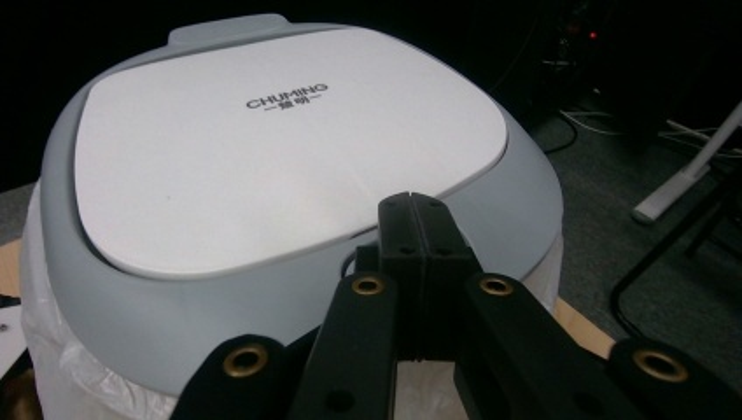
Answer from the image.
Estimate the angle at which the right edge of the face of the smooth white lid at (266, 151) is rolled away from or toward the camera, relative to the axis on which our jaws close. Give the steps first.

Normal (right, down, forward): [0.04, -0.67, -0.74]
Line between the fingertips: [1.00, 0.01, 0.01]
Result: away by 2°

